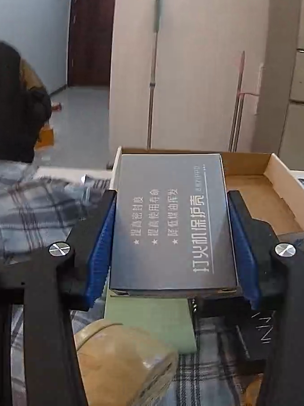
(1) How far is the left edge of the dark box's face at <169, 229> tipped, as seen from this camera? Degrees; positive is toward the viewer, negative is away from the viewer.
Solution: -2
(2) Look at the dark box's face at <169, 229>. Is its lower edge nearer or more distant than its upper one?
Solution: Nearer
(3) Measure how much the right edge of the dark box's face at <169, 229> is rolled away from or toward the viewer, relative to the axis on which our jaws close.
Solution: Toward the viewer by 2°
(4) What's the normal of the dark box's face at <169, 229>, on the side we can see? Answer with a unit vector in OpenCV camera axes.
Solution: x=-0.07, y=-0.52, z=-0.85
